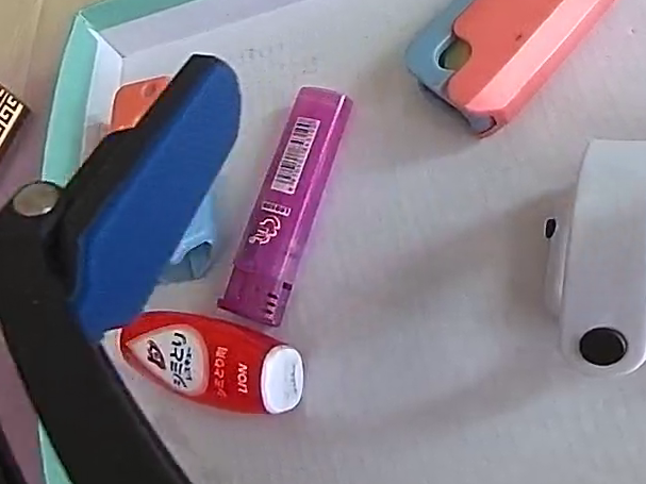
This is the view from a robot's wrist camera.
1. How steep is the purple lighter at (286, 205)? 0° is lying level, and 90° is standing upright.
1 degree.
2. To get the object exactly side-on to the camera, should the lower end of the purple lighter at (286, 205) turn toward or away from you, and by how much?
Turn it away from me by 12 degrees.
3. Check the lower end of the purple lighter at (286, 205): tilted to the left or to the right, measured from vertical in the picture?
Left.
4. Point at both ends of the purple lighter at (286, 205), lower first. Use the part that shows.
(246, 321) and (330, 88)
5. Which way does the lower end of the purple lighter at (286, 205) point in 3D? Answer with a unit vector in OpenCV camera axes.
[-0.32, 0.93, -0.17]
